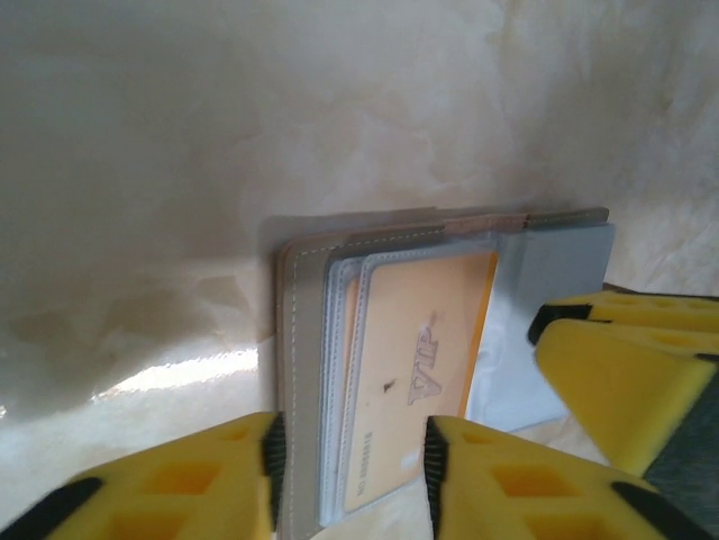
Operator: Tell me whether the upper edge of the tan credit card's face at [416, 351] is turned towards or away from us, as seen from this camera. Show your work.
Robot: Normal (right, down, forward): [0.54, 0.34, -0.77]
Result: towards
